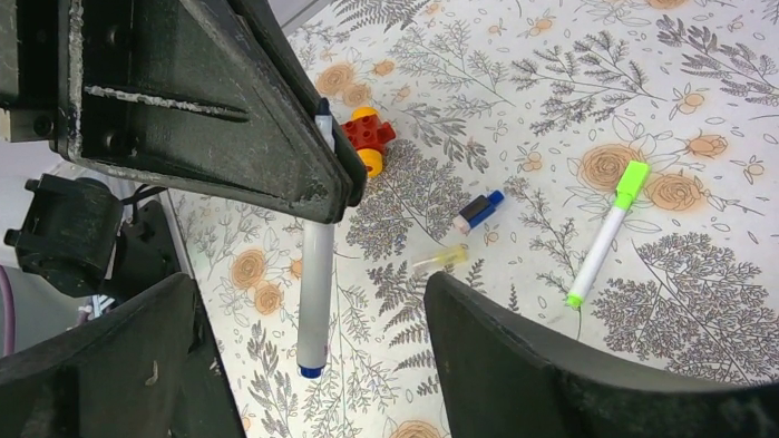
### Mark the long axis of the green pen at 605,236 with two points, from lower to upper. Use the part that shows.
571,307 and 642,162

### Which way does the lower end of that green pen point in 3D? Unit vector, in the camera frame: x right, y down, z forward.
x=-0.48, y=0.85, z=-0.21

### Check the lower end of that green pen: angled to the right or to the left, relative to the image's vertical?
Left

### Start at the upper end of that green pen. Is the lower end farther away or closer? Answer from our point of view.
Closer

